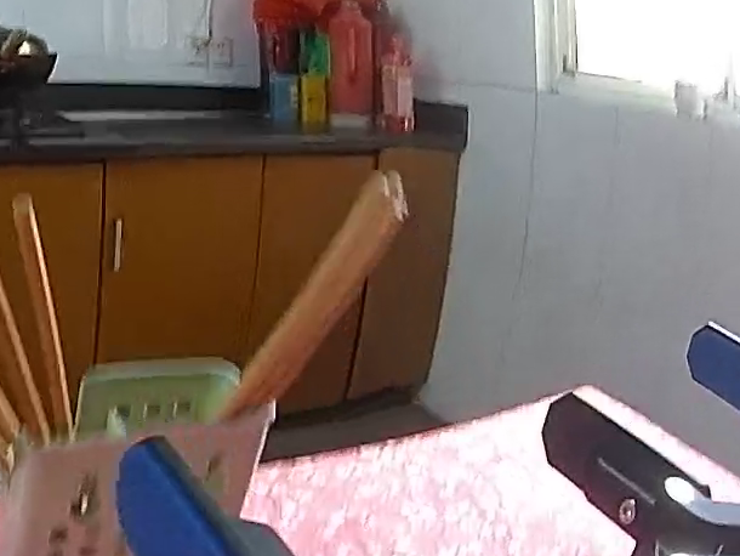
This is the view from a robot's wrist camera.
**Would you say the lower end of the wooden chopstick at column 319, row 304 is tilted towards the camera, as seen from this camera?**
No.

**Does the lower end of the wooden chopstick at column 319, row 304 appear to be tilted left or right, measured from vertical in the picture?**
Left.

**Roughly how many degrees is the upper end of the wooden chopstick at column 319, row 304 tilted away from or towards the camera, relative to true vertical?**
3 deg away.

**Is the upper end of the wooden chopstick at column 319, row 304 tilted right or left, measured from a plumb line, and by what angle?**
28 deg right.

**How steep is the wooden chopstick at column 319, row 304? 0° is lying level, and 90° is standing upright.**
62 deg.

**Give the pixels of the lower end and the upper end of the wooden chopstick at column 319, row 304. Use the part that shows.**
column 227, row 425 and column 401, row 177

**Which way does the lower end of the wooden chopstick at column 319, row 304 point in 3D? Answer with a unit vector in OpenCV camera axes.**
[-0.60, 0.79, 0.14]

